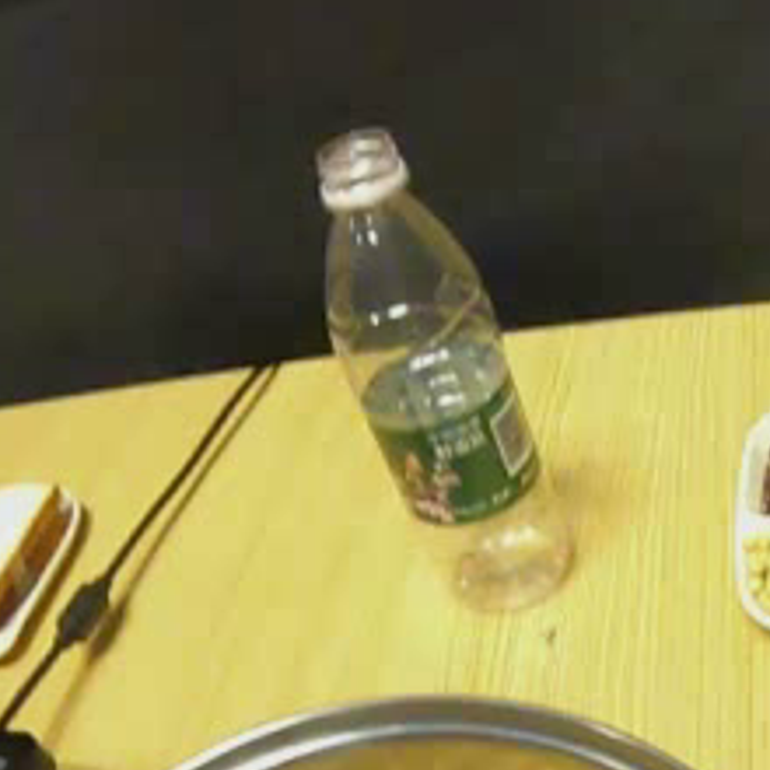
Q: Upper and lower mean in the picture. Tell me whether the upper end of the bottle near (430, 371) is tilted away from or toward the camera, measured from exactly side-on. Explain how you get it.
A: Ends: upper (342, 135); lower (535, 601)
Axis, lower to upper (right, down, forward): [-0.35, -0.87, -0.35]
Result: toward the camera
